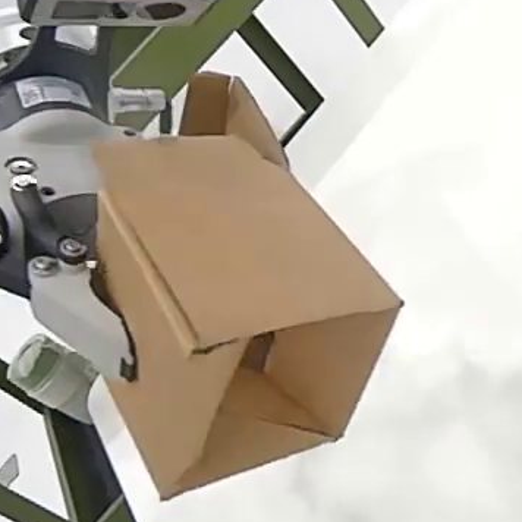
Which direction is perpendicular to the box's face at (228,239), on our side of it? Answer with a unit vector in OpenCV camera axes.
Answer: [0.22, -0.77, -0.60]
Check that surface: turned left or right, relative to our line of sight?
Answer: Right
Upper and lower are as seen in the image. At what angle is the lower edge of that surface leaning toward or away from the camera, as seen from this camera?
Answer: 53° toward the camera
